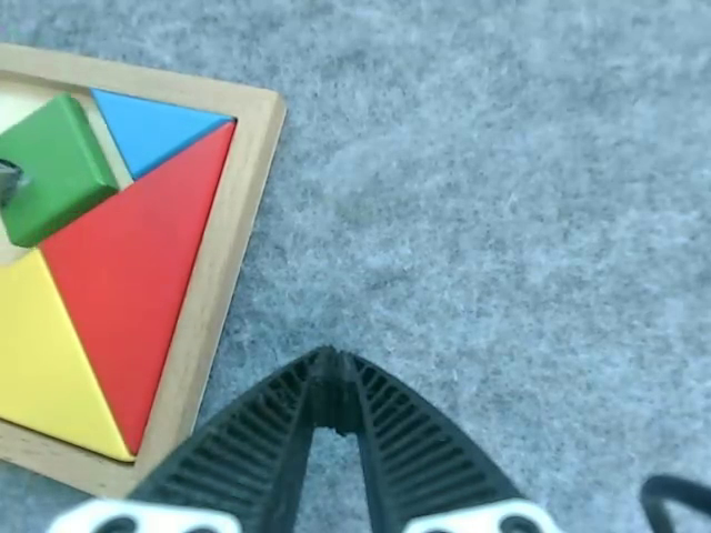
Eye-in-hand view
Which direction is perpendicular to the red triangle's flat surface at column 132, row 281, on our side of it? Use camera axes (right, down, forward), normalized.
x=-0.17, y=-0.14, z=-0.98
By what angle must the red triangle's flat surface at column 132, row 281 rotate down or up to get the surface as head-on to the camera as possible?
Turn it 8 degrees down.
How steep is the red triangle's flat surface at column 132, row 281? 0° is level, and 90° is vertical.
1 degree.
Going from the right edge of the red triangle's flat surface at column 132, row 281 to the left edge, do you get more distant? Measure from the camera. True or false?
True.
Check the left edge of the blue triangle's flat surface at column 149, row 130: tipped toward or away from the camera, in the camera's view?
Away.
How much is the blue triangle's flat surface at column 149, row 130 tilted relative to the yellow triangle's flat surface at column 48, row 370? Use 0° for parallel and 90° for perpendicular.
4 degrees.
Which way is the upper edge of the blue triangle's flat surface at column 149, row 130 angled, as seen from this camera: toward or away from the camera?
Away.
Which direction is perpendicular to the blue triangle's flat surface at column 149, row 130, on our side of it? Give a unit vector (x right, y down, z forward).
x=-0.18, y=-0.19, z=-0.97
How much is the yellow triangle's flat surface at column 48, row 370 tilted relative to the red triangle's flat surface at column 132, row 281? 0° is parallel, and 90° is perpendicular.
2 degrees.
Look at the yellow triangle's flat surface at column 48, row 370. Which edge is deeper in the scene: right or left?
Left.
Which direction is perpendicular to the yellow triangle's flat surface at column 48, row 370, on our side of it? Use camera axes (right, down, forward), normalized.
x=-0.19, y=-0.13, z=-0.97
